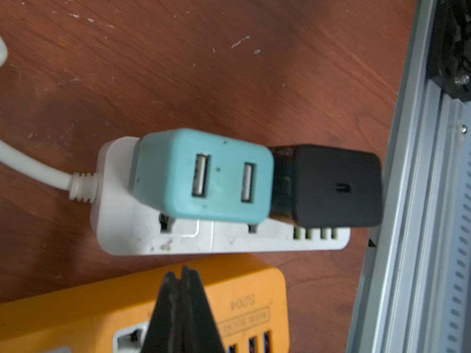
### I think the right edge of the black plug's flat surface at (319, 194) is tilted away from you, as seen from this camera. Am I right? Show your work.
Normal (right, down, forward): [0.54, 0.07, -0.84]
Result: Yes.

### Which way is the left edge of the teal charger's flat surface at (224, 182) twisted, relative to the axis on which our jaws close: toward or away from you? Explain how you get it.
Normal (right, down, forward): [0.51, 0.06, -0.86]
Line between the fingertips: [0.98, -0.02, 0.19]
Result: Toward me.

